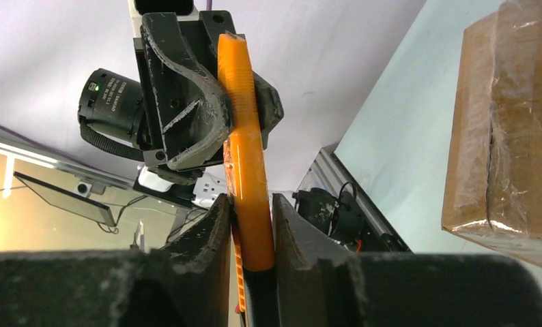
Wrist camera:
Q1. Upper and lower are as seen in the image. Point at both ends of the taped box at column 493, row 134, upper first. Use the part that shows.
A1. column 500, row 3 and column 486, row 255

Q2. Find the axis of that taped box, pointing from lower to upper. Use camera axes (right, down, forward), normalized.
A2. [0.22, -0.94, 0.24]

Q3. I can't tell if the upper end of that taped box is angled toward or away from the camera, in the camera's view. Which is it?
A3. Away

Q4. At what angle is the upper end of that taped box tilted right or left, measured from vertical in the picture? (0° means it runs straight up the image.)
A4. 3 deg right

